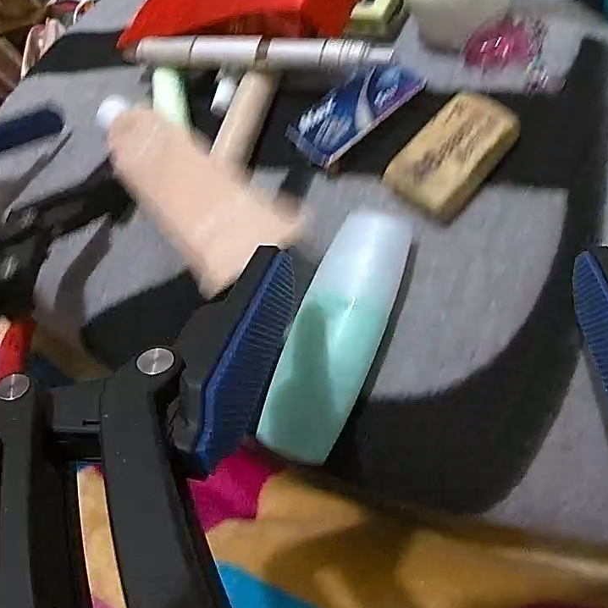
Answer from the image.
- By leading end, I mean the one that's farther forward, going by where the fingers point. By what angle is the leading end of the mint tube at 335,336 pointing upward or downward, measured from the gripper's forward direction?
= Upward by 41 degrees.
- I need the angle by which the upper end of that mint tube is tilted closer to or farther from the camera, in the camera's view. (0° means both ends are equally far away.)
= Farther from the camera by 8 degrees.
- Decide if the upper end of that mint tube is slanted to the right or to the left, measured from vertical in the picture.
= To the right.
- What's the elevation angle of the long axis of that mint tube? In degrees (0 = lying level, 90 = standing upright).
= 3 degrees.
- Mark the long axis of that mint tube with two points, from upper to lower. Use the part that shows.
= 381,210 and 291,459
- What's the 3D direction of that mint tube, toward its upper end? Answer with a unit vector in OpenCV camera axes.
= x=0.36, y=-0.92, z=0.16
